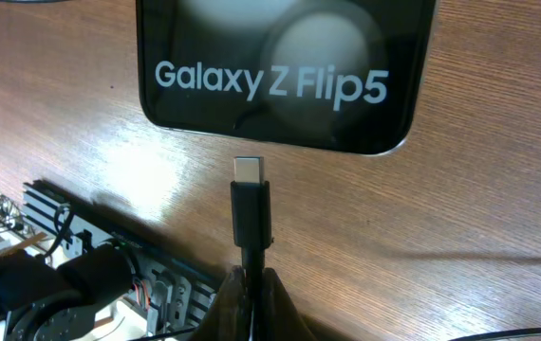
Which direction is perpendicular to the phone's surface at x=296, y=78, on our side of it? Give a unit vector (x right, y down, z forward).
x=-0.33, y=0.20, z=-0.92
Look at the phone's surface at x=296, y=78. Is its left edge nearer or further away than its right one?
Further away.
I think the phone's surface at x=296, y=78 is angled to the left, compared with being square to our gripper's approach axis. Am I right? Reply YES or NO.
YES
